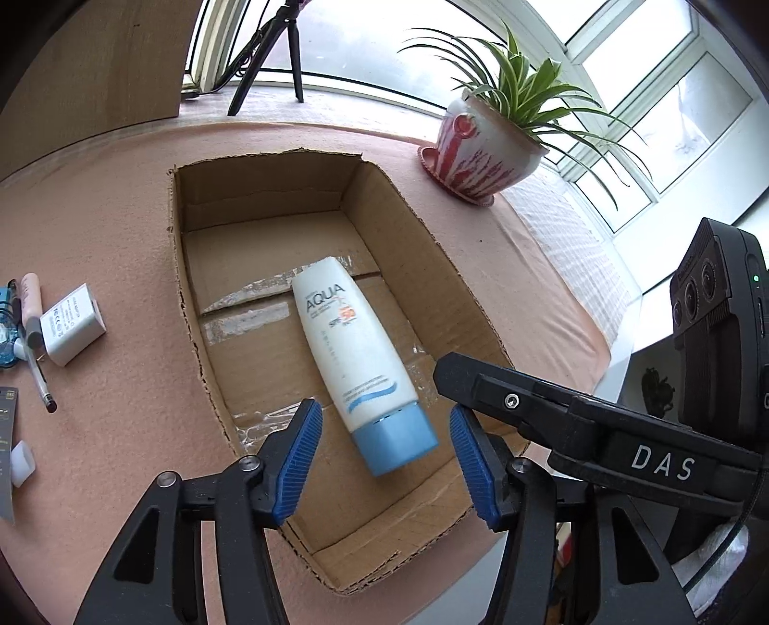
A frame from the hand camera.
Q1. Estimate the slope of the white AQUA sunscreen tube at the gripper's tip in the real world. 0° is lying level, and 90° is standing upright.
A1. 6°

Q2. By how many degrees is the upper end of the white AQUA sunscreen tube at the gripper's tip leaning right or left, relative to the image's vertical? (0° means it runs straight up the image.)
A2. Left by 26°

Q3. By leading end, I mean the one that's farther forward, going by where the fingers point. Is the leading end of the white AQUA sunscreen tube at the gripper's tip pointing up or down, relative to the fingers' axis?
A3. Up

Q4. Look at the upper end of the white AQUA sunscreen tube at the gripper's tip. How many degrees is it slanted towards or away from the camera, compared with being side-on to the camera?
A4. Away from the camera by 20°

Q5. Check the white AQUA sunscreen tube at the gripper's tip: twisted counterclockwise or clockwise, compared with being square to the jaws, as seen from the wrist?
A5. Counterclockwise

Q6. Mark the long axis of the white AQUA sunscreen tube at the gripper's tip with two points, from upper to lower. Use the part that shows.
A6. (311,264) and (409,462)

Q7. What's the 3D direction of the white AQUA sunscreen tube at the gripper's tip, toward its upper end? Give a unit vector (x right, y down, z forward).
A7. [-0.45, -0.80, 0.40]

